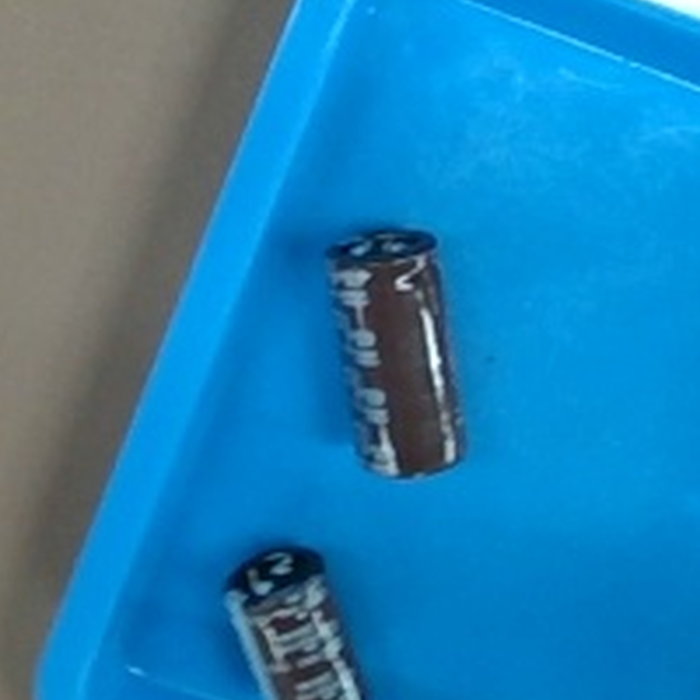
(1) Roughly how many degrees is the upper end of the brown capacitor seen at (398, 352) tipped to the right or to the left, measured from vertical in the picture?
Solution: To the left by 8°.
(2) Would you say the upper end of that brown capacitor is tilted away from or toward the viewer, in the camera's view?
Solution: Toward the viewer.
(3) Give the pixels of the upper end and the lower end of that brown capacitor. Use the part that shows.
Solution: (381, 230) and (416, 476)
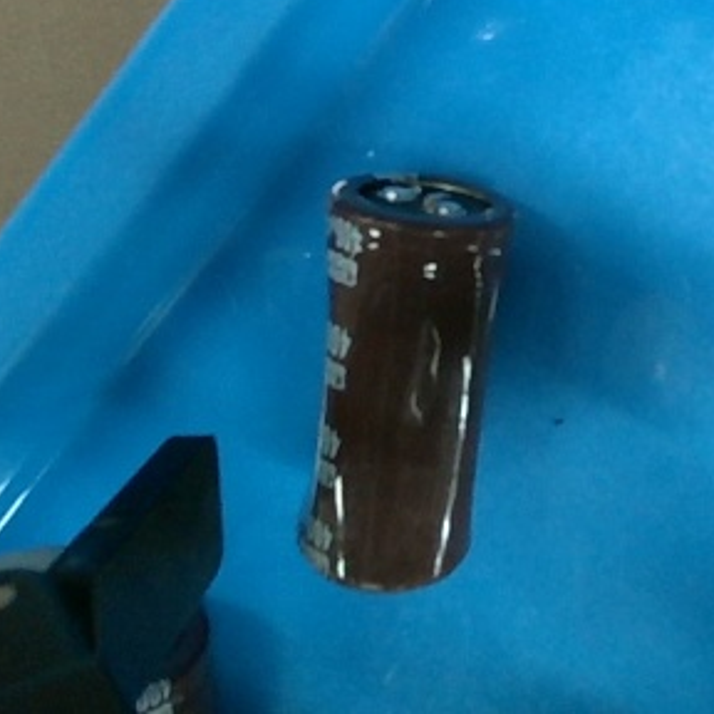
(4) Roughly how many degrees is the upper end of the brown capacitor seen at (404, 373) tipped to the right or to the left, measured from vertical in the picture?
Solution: To the right by 5°.
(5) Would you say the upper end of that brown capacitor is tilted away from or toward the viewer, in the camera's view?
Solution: Toward the viewer.
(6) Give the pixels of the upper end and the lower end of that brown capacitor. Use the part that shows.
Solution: (423, 175) and (384, 591)
